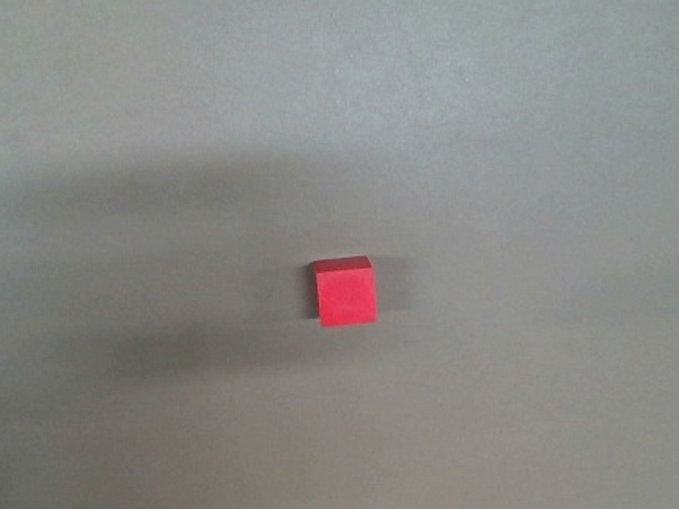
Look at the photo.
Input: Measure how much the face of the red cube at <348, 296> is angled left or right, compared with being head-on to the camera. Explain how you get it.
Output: Normal (right, down, forward): [0.06, 0.07, -1.00]
Result: Right by 5°
